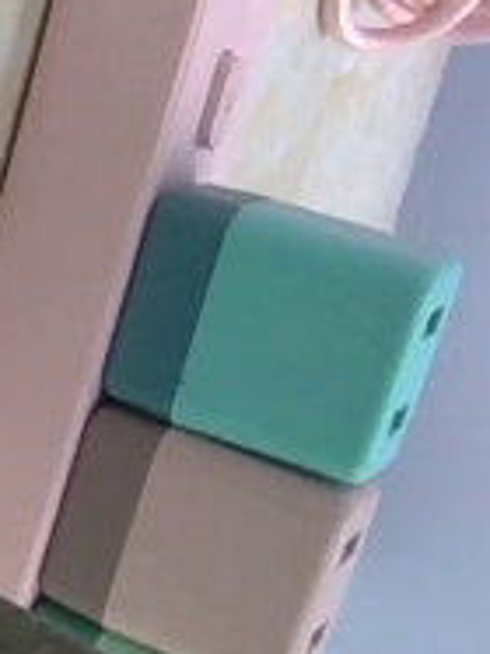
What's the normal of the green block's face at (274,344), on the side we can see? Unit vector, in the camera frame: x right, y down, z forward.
[-0.26, 0.14, -0.96]
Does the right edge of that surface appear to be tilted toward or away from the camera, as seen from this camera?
Toward.
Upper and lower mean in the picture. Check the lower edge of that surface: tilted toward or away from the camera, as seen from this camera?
Away.
